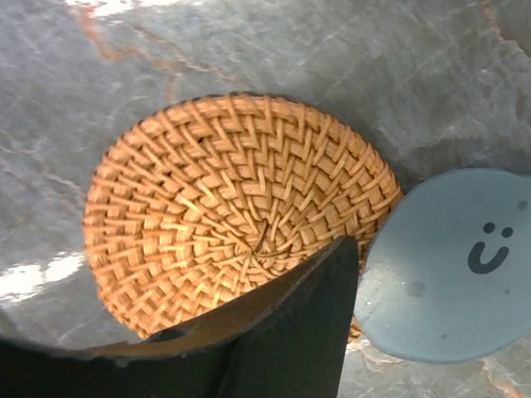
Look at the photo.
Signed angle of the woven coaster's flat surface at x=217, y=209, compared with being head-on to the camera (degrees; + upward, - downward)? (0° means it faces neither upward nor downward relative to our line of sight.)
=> -21
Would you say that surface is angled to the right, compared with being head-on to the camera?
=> No.
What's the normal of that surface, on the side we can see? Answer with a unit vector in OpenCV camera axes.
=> [-0.18, 0.32, -0.93]
